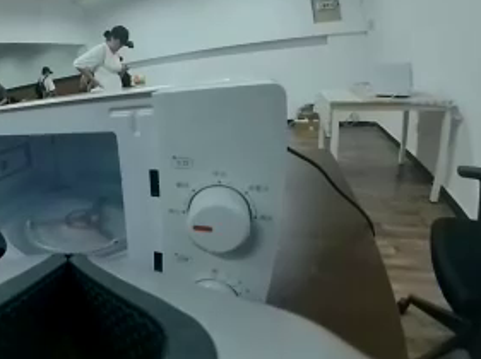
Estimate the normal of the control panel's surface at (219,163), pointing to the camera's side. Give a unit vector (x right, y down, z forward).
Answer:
x=-0.03, y=0.36, z=-0.93
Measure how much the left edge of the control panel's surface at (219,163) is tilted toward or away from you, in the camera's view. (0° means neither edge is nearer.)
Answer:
6 degrees away from me
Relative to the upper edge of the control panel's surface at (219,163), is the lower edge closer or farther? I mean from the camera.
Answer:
farther
